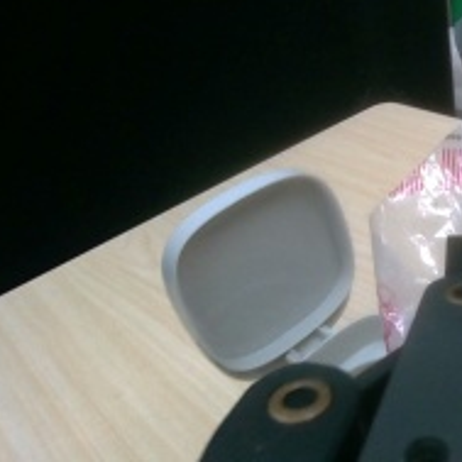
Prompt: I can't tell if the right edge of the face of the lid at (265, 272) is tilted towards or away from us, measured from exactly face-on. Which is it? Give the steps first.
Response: Normal (right, down, forward): x=0.53, y=0.28, z=-0.80
Result: away from us

